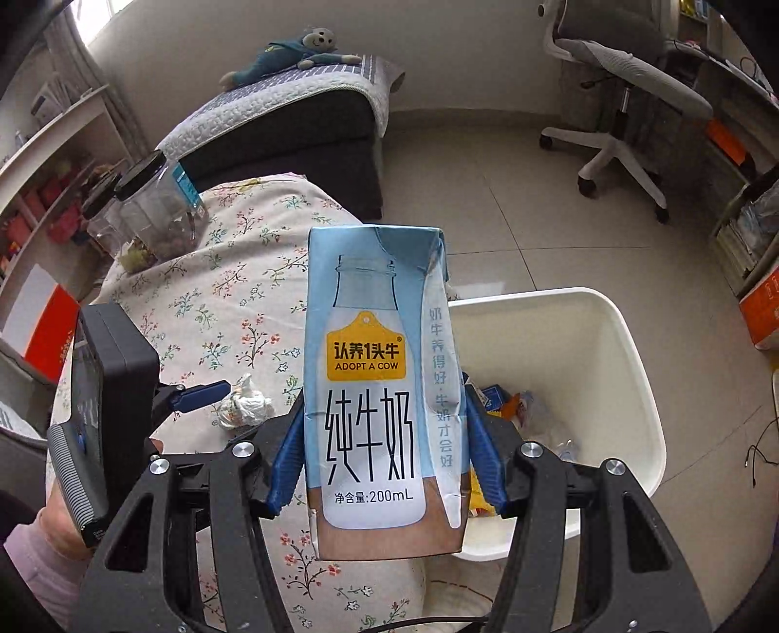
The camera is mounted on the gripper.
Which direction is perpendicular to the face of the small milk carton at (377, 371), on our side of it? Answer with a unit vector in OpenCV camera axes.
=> x=0.09, y=-0.27, z=-0.96
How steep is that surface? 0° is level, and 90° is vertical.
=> 21 degrees
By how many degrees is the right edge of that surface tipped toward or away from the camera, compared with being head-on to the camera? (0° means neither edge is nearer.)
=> away by 3 degrees
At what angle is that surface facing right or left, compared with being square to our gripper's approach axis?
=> right by 6 degrees
